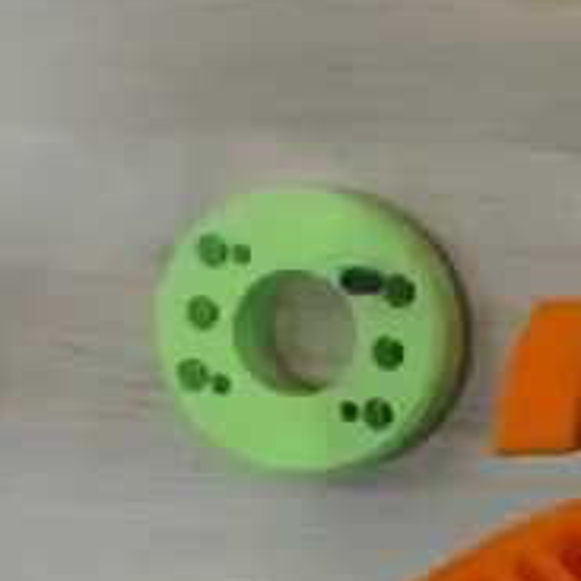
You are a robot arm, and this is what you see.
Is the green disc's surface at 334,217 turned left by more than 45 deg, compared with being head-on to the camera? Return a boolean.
False
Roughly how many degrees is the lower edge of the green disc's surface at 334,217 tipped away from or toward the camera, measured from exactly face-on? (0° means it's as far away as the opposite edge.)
Toward by 4 deg
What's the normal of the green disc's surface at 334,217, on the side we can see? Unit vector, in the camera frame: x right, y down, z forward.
(-0.47, -0.01, -0.88)
